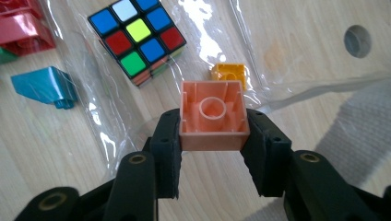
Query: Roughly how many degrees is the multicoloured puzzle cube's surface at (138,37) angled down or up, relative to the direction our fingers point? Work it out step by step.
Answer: Normal (right, down, forward): x=0.22, y=-0.01, z=-0.97
Fingers: x=-0.01, y=-0.31, z=0.95
Result: up by 18°
